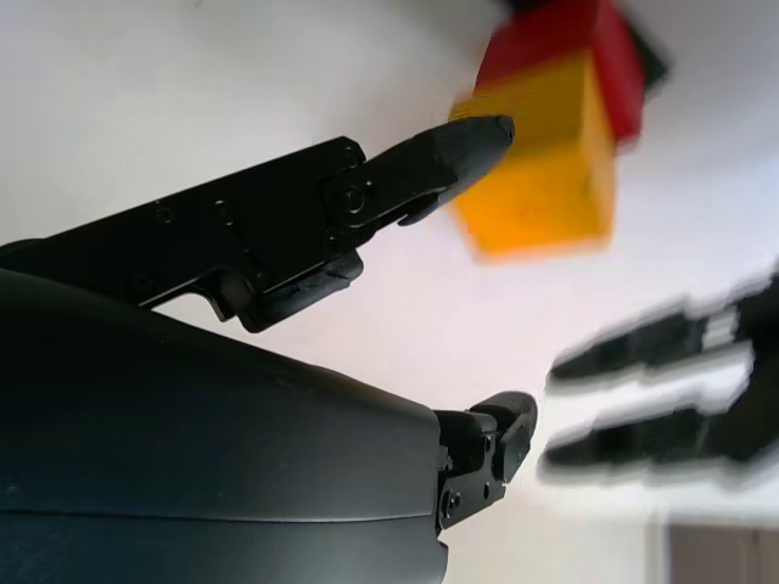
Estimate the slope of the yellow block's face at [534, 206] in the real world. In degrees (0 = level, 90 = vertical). 0°
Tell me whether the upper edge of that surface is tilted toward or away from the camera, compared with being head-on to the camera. toward
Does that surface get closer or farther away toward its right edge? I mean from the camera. closer
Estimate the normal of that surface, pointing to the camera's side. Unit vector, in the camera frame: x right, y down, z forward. [-0.29, 0.81, -0.52]
